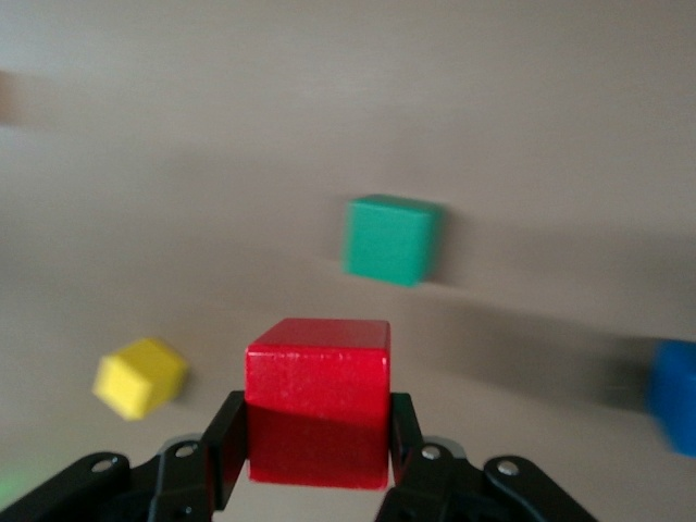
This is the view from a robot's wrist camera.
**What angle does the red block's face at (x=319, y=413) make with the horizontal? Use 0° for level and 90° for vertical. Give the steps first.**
Normal (right, down, forward): (-0.11, 0.08, -0.99)
Up: (-0.36, 0.21, -0.91)
Result: 17°

